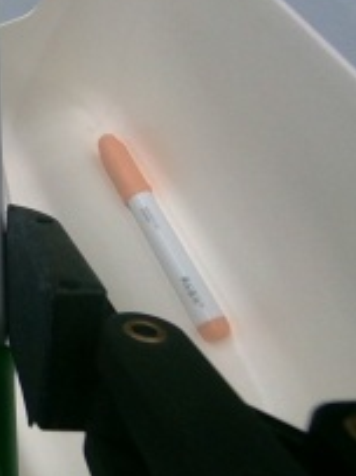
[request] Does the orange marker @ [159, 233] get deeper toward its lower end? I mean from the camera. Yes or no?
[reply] no
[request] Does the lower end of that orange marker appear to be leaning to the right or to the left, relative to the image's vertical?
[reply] right
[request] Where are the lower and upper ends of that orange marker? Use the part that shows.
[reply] [221, 341] and [103, 136]
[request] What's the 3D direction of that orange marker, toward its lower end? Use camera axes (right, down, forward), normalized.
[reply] [0.45, 0.86, -0.23]
